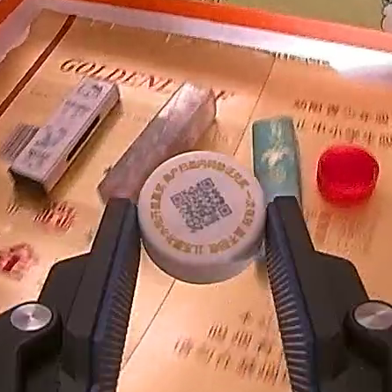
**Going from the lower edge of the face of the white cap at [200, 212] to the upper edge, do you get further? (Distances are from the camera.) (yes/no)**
Yes.

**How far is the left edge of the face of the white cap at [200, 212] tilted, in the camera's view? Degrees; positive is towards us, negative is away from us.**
-3

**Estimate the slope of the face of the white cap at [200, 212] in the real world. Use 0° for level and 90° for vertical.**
11 degrees.

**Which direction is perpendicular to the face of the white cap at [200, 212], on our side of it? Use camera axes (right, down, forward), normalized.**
x=-0.05, y=-0.40, z=-0.91

